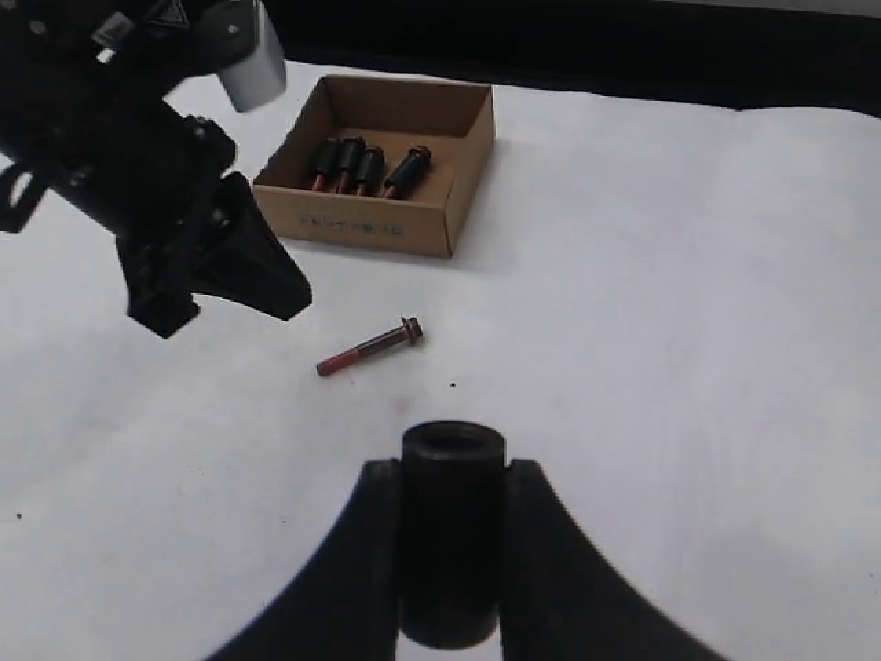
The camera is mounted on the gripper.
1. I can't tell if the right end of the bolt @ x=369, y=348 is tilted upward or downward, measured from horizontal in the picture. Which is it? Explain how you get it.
Ends: right x=420, y=326; left x=317, y=371
Result: upward
